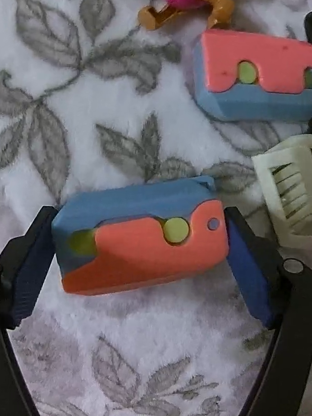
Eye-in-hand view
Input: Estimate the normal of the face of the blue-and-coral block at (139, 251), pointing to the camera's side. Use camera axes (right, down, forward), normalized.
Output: (0.07, 0.07, -1.00)
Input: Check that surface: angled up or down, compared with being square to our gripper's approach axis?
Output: Up.
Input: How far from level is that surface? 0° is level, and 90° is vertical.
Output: 5 degrees.
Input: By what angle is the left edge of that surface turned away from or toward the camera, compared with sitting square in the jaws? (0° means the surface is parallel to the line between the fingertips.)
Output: Away by 1 degree.
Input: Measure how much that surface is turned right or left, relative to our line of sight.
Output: Right by 1 degree.
